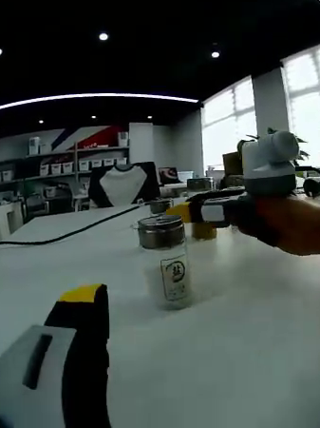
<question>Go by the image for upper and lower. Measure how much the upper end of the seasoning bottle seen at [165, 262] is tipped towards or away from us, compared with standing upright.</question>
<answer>3° away.</answer>
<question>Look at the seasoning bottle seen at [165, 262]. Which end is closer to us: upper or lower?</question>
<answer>Upper.</answer>
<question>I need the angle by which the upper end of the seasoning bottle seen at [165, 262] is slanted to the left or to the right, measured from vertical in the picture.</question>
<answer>9° left.</answer>
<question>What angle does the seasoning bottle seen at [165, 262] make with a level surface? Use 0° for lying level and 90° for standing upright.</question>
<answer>87°.</answer>
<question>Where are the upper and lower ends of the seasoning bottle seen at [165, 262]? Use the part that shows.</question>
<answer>[159, 215] and [174, 309]</answer>
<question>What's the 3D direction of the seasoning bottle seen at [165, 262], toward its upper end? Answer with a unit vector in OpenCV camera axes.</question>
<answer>[-0.10, -0.99, -0.12]</answer>
